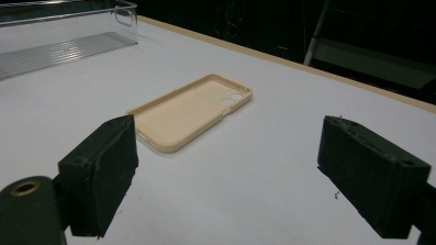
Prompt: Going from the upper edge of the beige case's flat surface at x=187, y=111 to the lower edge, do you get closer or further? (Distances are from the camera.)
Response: closer

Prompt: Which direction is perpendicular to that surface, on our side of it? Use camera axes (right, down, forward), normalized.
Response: x=0.11, y=-0.79, z=-0.60

